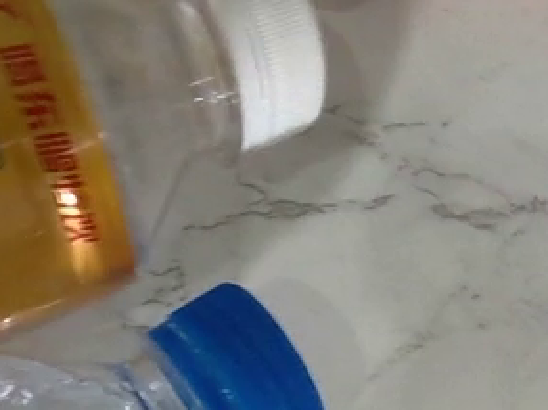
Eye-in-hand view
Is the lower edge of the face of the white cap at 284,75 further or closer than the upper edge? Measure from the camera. further
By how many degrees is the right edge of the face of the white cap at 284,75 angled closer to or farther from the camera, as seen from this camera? 24 degrees farther
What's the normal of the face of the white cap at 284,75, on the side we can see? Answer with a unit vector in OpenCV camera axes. [0.38, 0.39, -0.84]
